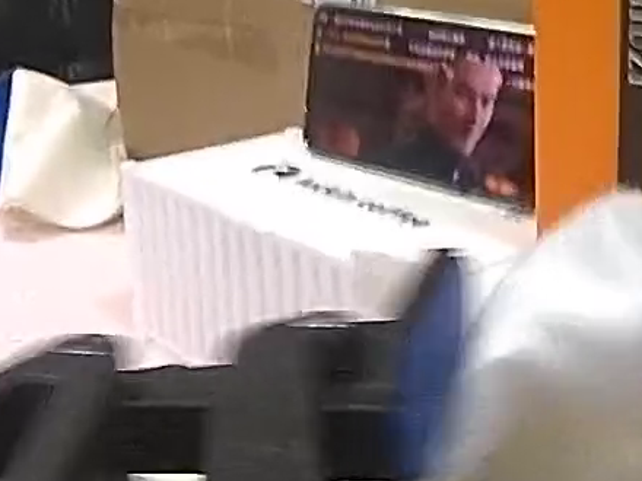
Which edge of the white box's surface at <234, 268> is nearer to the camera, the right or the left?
Right
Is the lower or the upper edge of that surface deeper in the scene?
Lower
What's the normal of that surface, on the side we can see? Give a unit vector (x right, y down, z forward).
[-0.77, 0.23, -0.60]
